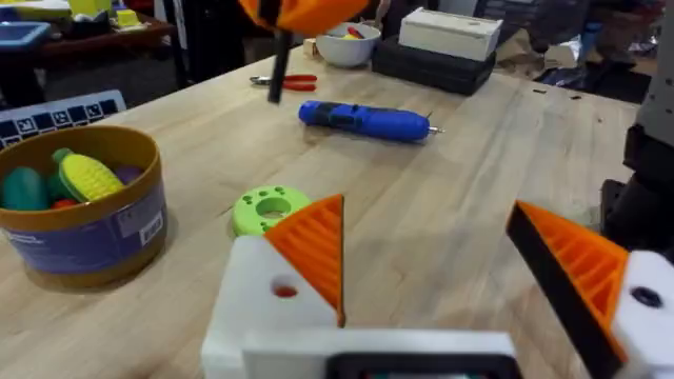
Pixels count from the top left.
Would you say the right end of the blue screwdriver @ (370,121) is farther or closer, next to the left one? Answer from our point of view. closer
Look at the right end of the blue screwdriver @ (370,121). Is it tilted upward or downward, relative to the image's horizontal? downward
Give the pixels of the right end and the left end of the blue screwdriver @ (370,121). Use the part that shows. (442,133) and (299,109)
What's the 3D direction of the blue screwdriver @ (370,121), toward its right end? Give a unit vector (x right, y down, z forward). x=0.96, y=0.20, z=-0.20
